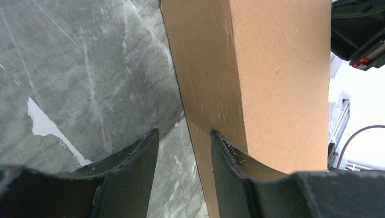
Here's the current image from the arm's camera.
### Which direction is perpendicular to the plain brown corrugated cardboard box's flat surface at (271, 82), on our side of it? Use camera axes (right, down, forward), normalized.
x=0.65, y=0.12, z=-0.75

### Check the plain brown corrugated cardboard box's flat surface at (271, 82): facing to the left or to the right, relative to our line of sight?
Right

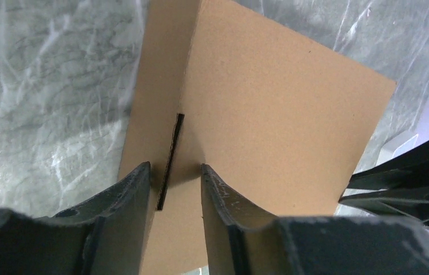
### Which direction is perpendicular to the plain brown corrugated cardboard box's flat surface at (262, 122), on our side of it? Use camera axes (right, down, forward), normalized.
x=0.61, y=0.34, z=-0.71

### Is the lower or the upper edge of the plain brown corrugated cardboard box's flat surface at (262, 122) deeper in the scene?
Lower

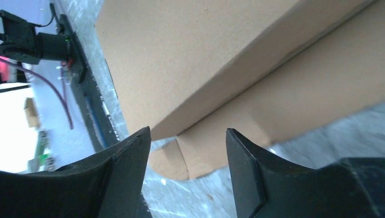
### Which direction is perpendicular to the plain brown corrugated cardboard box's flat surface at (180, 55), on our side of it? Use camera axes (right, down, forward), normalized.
x=-0.68, y=0.07, z=-0.73

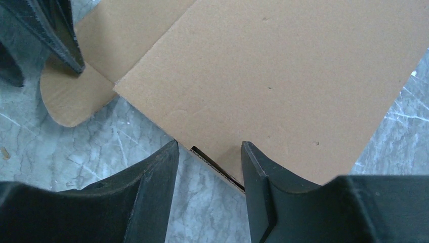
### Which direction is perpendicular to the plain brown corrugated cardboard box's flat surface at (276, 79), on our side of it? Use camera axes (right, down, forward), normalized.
x=0.24, y=0.02, z=-0.97

